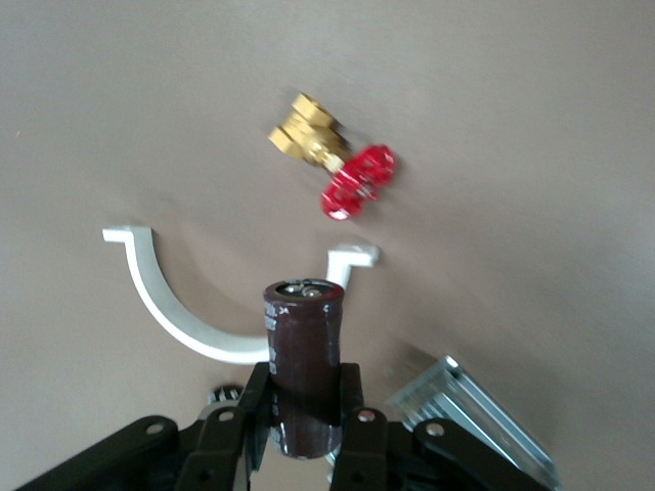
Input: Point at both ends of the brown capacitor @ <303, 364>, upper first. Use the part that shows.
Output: <300, 279> and <306, 458>
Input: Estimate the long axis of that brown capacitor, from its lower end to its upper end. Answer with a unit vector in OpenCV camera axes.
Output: x=-0.01, y=-0.98, z=-0.18
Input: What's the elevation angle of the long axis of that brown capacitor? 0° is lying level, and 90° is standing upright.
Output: 3°
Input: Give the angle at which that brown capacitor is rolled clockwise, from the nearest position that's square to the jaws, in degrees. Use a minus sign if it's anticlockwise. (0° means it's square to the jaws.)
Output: 0
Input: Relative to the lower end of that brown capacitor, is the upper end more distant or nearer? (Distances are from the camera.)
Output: nearer
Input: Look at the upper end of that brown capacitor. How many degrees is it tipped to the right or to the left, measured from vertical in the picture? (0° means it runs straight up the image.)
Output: left by 2°
